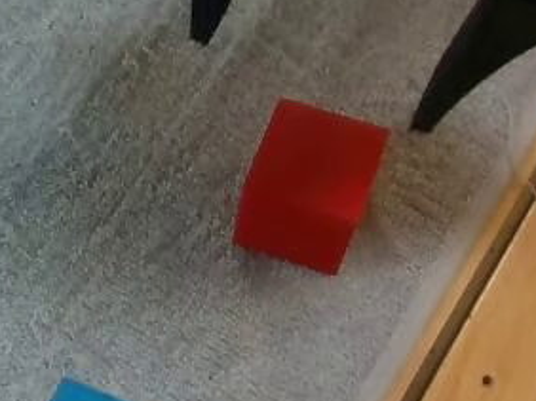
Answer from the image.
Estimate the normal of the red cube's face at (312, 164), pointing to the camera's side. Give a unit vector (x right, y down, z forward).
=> (0.11, -0.48, -0.87)
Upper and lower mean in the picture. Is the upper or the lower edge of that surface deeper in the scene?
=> upper
